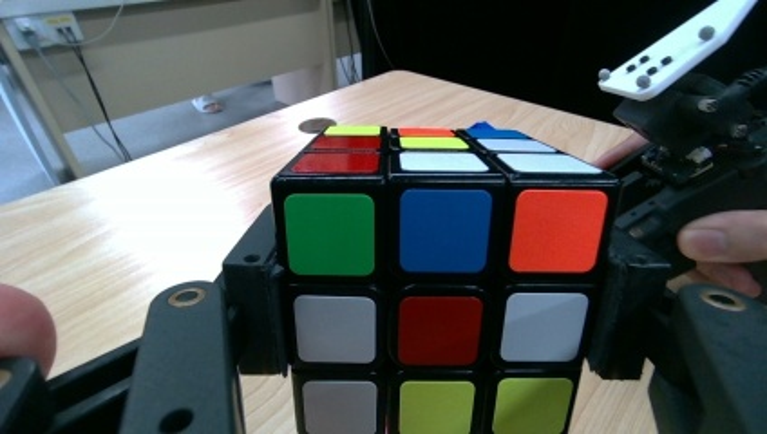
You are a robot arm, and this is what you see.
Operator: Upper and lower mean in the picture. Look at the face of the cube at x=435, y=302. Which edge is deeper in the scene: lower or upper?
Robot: Lower.
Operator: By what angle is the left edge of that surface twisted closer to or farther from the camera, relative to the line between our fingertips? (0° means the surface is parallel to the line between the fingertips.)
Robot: Farther by 1 degree.
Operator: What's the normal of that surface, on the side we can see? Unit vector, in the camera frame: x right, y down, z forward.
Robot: x=-0.02, y=0.30, z=-0.95
